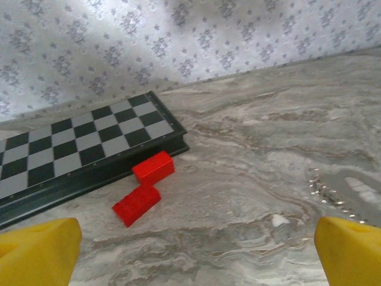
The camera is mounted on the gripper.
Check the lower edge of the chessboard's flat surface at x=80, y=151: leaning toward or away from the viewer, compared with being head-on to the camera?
Toward.

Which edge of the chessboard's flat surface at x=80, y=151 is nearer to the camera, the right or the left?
Right.

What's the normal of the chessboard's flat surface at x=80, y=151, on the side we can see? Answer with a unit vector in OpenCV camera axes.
(-0.09, -0.74, -0.66)

